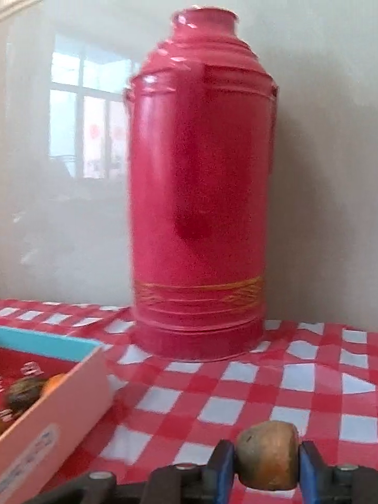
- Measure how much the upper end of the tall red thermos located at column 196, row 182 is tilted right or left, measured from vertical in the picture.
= 1 degree right
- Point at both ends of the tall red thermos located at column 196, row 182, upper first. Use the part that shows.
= column 206, row 7 and column 197, row 362
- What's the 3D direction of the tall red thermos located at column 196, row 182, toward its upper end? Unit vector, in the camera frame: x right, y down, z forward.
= [-0.02, -0.97, -0.25]
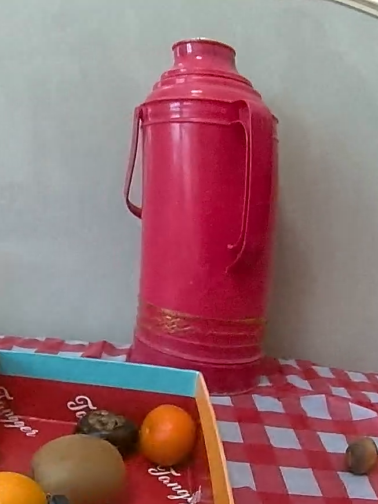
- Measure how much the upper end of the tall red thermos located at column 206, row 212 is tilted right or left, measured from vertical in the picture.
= 0 degrees
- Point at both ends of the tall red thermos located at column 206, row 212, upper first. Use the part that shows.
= column 196, row 38 and column 193, row 389
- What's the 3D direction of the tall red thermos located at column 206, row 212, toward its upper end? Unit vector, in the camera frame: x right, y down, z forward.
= [0.06, -0.99, -0.12]
